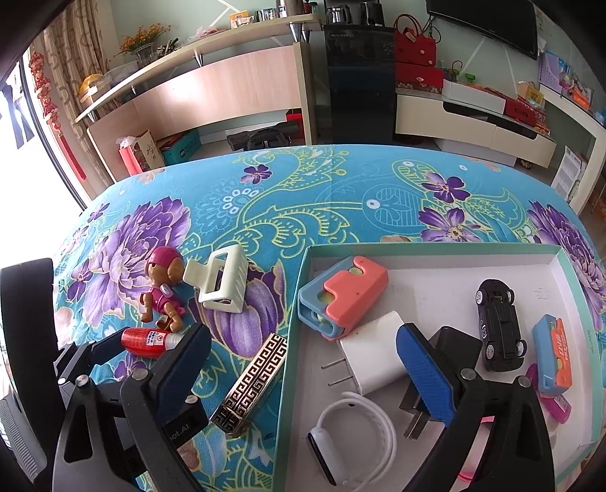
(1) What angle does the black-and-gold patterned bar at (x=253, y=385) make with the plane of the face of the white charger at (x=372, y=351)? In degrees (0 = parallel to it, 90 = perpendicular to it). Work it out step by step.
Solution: Ends: upper (x=284, y=336); lower (x=221, y=431)
Axis, lower to upper (right, down, forward): (0.48, -0.67, 0.57)
Other normal: (-0.16, -0.65, -0.74)
Result: 3 degrees
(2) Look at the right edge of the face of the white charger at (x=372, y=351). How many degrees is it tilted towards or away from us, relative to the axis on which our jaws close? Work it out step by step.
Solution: Normal (right, down, forward): (-0.16, -0.65, -0.74)
Line between the fingertips: (1.00, 0.00, 0.01)
Result: towards by 9 degrees
